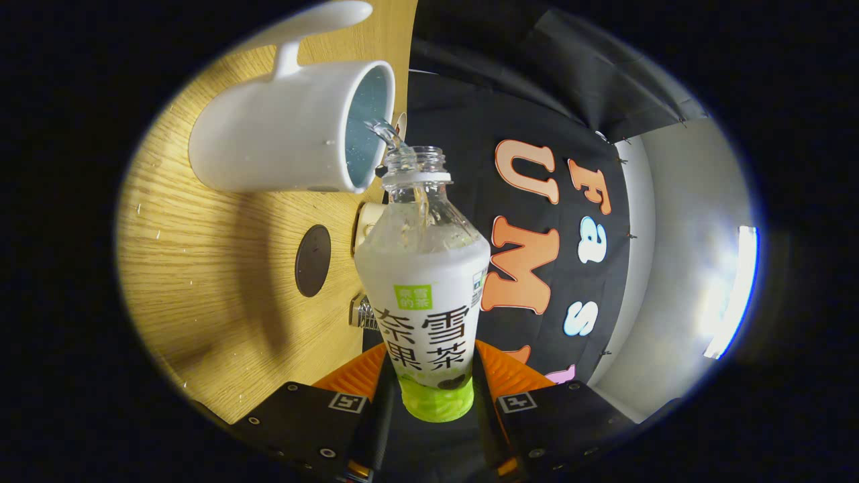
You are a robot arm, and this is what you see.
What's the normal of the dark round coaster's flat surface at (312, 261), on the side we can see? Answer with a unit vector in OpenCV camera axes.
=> x=0.98, y=0.18, z=0.04
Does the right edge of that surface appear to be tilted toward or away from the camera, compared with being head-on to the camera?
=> away
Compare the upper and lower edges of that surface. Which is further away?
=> lower
